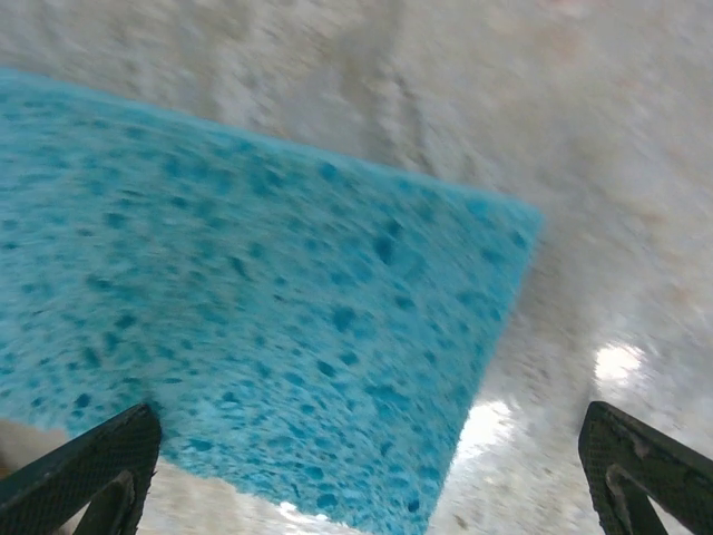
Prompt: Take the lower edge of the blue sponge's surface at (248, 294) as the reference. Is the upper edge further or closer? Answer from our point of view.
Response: Closer

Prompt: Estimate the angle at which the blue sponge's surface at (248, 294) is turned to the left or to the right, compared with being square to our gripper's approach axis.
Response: 4 deg left

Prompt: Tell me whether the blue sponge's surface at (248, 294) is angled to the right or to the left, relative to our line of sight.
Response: Left

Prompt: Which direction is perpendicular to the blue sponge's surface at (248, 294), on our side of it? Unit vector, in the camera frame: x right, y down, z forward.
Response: (-0.10, 0.22, -0.97)

